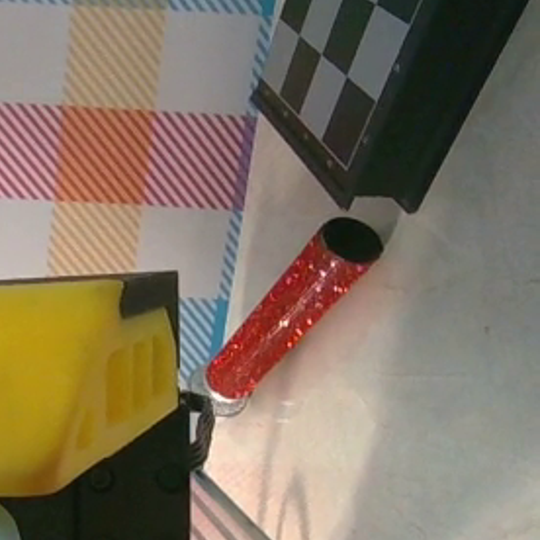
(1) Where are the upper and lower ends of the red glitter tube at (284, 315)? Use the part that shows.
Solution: (365, 222) and (211, 399)
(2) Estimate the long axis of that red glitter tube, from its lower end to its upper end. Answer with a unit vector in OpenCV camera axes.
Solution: [0.40, -0.58, -0.71]
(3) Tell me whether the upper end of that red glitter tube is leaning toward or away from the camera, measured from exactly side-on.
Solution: toward
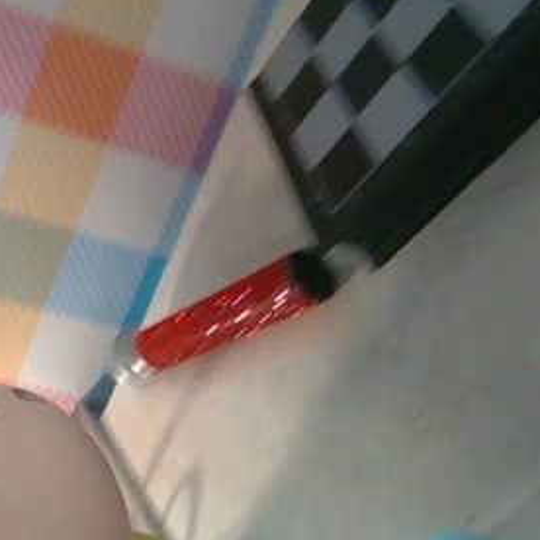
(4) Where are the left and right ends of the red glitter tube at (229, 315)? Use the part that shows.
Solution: (134, 358) and (332, 268)
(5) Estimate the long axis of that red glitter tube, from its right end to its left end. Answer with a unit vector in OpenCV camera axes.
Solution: [-0.65, 0.34, 0.67]
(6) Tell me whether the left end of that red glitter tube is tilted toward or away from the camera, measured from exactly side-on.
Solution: away
